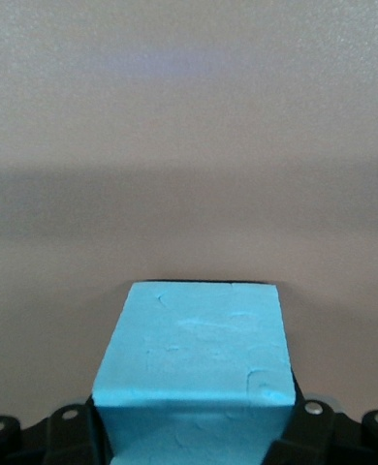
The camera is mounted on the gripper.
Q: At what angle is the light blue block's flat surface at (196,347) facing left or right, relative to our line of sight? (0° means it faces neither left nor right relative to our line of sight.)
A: Right by 1 degree
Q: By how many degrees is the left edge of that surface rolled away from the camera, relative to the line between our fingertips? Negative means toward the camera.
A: -3
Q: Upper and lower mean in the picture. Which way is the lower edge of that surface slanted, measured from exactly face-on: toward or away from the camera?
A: Toward the camera
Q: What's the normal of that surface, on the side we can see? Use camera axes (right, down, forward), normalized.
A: [0.01, -0.90, -0.44]
